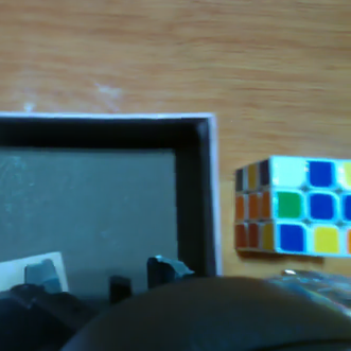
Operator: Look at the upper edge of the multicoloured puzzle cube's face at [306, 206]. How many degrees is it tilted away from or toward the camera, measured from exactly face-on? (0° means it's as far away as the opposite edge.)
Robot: Away from the camera by 5°
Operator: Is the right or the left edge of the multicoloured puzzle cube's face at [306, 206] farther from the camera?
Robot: The right edge
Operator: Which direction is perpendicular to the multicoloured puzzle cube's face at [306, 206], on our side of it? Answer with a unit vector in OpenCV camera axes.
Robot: (0.26, -0.13, -0.96)
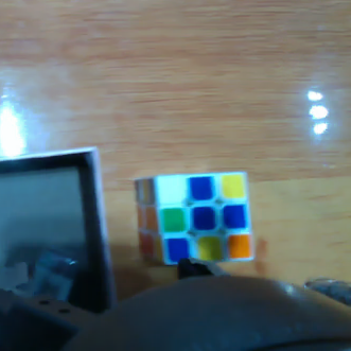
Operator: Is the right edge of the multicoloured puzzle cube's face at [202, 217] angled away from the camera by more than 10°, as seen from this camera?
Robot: Yes
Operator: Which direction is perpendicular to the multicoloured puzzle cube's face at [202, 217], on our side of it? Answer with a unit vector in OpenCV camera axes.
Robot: (0.32, -0.04, -0.95)
